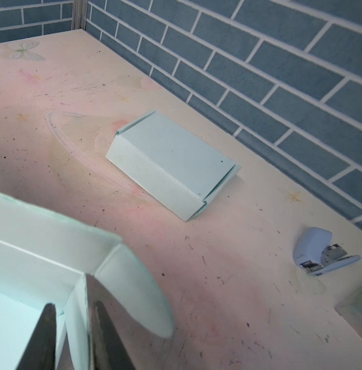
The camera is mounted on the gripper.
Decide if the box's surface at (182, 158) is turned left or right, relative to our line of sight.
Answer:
right
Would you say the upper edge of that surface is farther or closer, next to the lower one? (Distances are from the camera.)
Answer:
farther
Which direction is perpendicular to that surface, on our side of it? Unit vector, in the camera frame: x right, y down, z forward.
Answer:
(0.44, -0.60, -0.67)
